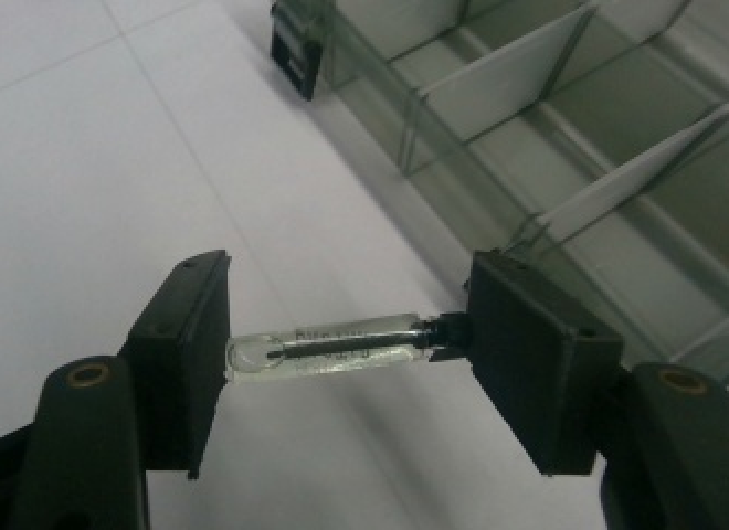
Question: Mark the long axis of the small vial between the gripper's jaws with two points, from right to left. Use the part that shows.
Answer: column 433, row 337 and column 225, row 362

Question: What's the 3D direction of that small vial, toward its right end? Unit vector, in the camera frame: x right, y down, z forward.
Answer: [0.99, -0.12, 0.12]

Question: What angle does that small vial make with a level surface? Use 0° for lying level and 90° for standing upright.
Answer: 1°.

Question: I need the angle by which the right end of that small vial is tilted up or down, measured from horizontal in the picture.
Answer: Up by 7°.

